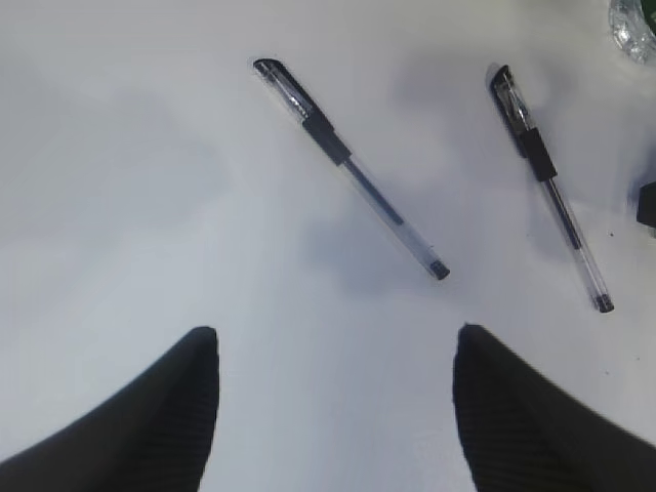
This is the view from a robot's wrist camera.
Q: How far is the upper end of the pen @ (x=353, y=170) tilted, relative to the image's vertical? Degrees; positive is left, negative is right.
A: 39
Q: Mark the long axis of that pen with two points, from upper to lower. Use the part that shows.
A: (x=260, y=56) and (x=441, y=279)
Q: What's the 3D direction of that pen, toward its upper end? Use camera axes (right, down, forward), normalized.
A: x=-0.64, y=-0.76, z=-0.15
